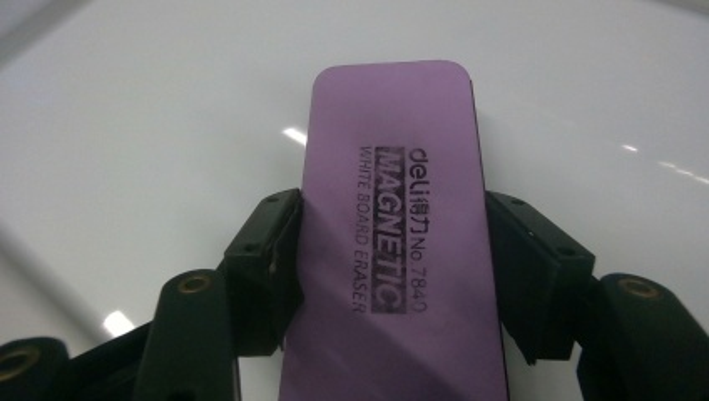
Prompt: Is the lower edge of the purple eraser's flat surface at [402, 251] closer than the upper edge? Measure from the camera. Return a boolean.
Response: True

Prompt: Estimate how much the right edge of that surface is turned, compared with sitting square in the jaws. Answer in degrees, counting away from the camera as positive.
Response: -7

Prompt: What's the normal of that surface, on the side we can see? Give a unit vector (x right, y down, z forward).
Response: [-0.11, -0.35, -0.93]

